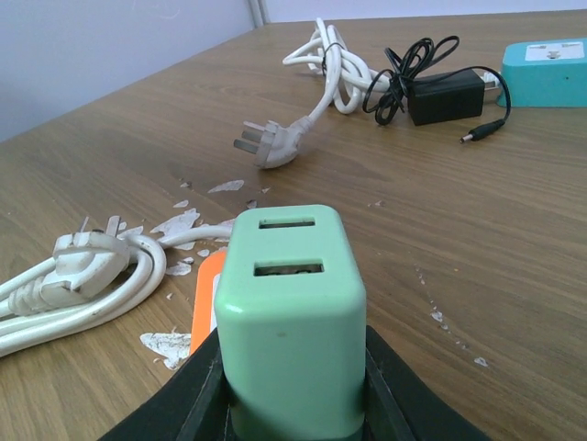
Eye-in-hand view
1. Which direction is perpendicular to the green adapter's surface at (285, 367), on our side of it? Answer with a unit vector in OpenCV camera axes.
[-0.01, 0.35, -0.94]
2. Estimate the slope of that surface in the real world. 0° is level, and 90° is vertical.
71°
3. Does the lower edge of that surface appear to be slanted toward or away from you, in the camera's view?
away
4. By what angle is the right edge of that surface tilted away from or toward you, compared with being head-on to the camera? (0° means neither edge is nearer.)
2° toward
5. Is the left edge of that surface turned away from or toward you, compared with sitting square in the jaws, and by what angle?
0°
